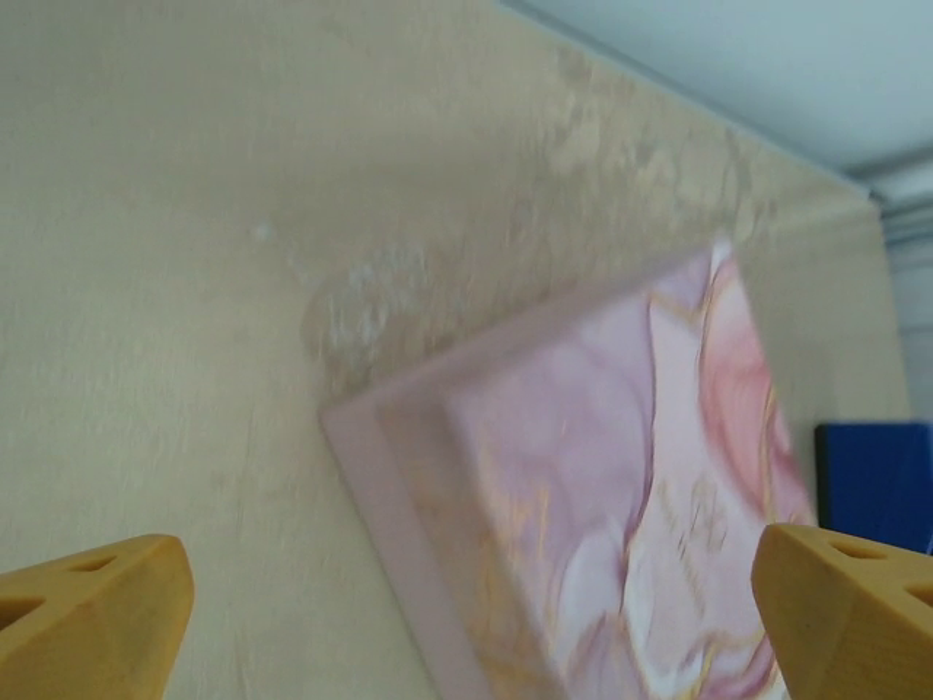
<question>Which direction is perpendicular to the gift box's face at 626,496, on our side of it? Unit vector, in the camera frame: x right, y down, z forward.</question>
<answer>[0.63, -0.12, -0.77]</answer>
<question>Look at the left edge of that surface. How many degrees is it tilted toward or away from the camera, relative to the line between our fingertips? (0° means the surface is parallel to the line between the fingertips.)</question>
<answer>39° toward</answer>
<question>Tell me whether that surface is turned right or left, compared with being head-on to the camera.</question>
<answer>Right</answer>
